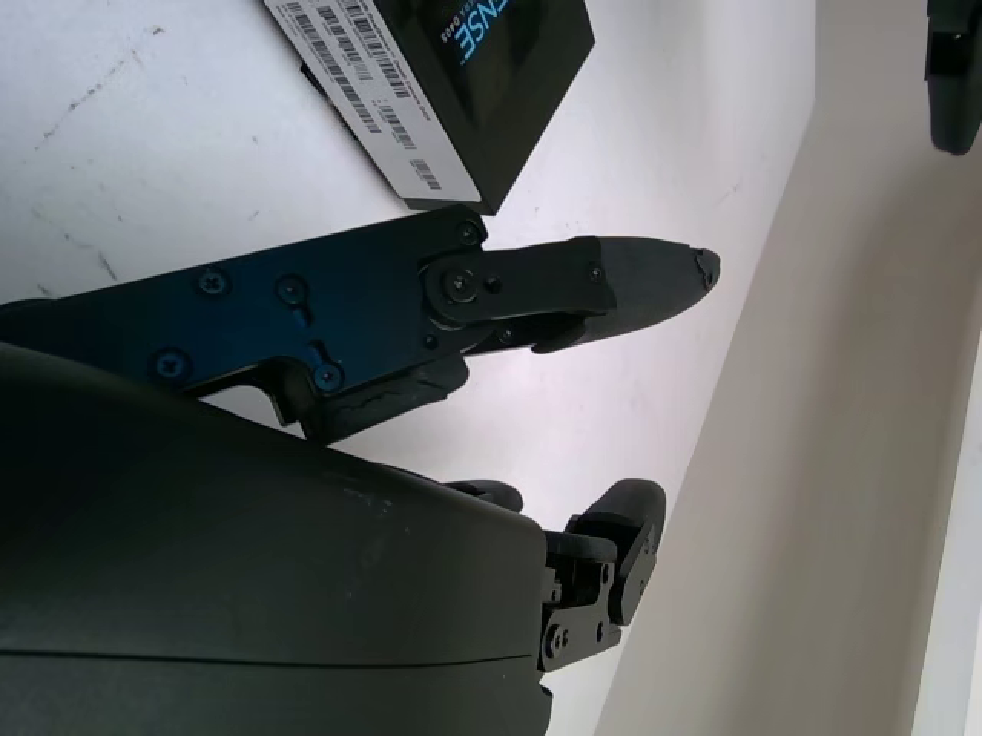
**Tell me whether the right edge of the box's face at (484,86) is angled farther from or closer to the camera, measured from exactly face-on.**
Farther

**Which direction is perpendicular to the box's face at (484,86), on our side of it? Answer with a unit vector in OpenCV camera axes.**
x=0.82, y=0.20, z=-0.54

